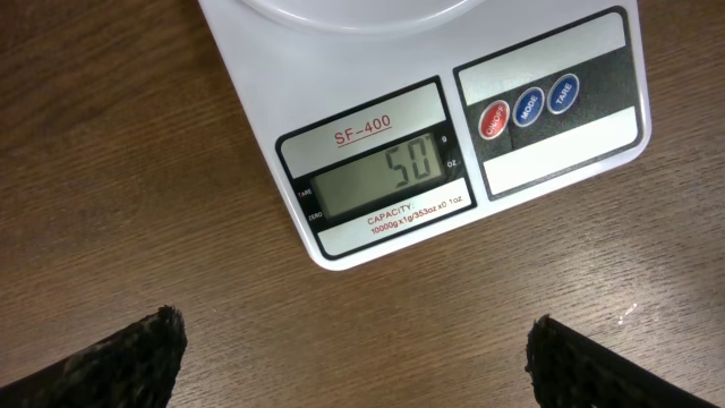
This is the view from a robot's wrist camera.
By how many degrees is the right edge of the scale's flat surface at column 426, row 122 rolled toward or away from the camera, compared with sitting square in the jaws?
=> 3 degrees away from the camera
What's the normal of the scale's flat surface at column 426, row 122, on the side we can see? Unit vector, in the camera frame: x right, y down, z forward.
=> x=0.06, y=0.26, z=-0.96
